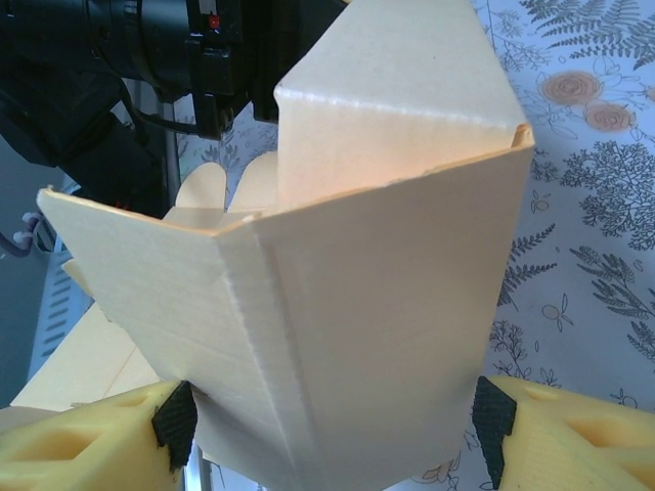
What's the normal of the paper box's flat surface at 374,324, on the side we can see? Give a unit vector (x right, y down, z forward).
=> [0.31, 0.55, -0.77]
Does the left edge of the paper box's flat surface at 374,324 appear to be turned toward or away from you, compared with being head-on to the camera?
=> toward
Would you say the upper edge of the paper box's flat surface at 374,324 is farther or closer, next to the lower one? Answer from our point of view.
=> closer
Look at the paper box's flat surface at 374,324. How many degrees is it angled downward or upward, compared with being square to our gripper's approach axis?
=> 11° down
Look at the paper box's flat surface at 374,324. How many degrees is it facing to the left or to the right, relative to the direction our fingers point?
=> 18° right
